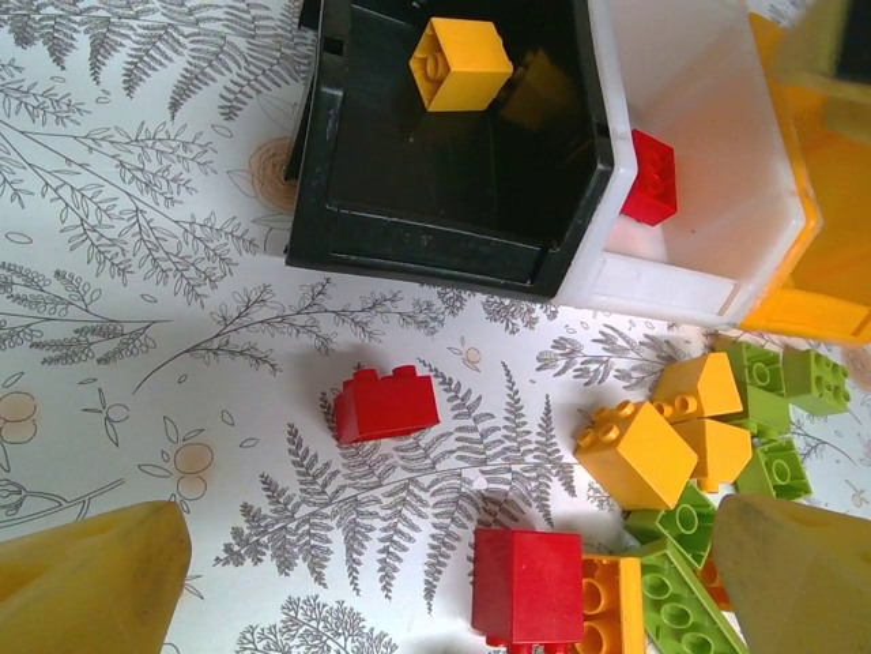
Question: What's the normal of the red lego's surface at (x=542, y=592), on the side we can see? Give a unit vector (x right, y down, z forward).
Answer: [0.35, -0.26, -0.90]

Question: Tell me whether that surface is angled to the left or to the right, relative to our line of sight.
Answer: Right

